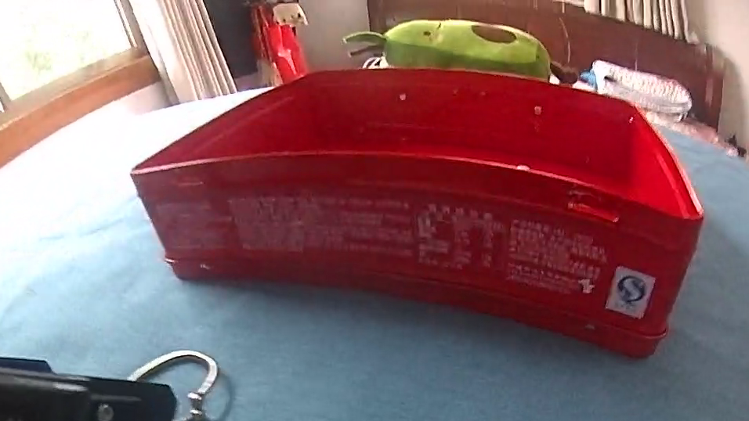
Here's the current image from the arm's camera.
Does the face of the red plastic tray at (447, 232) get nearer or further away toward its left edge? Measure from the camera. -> Further away.
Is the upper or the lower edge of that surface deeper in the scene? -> The lower edge.
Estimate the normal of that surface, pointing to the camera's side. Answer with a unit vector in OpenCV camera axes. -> [-0.32, 0.41, -0.85]
